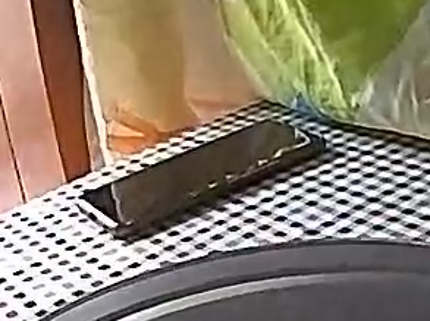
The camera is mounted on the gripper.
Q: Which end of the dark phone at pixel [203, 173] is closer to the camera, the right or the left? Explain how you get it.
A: Ends: left [89, 220]; right [319, 129]
Axis, right to left (right, down, forward): (-0.88, 0.32, -0.36)
Result: Left
